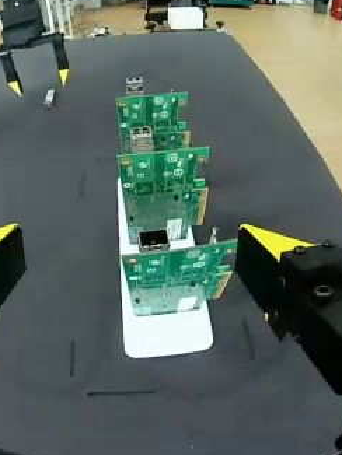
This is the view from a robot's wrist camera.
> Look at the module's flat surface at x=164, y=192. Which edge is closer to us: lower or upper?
The upper edge.
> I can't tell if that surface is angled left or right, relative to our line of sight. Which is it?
Right.
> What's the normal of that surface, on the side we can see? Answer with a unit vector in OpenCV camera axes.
[0.14, 0.84, -0.53]
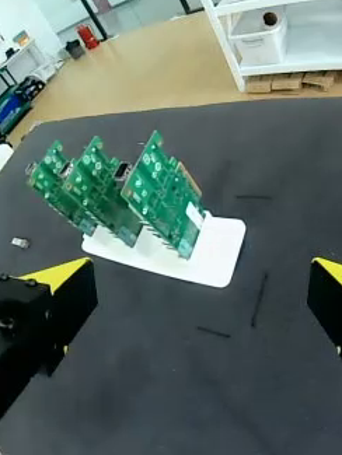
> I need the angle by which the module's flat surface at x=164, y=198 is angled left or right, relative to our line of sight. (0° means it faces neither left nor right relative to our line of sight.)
54° right.
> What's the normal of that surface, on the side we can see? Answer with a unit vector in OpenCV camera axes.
[0.82, 0.15, -0.56]
